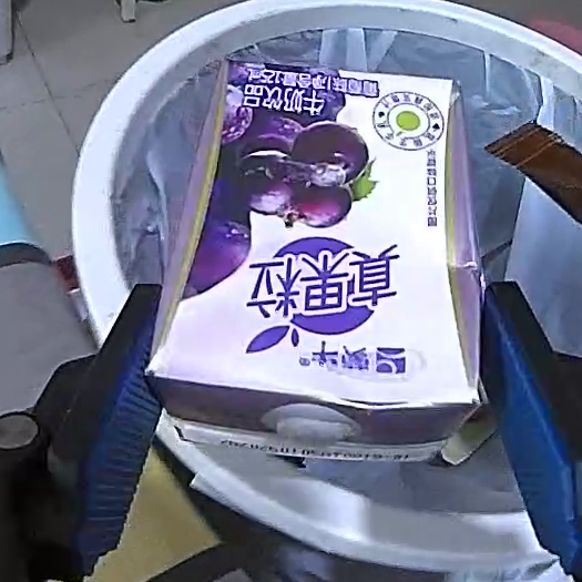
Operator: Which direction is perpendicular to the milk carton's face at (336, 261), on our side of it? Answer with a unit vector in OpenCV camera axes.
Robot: (0.06, -0.45, -0.89)
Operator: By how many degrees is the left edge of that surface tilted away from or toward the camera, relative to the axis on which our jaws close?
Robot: 5 deg toward the camera
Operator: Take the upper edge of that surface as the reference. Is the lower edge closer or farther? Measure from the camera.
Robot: closer
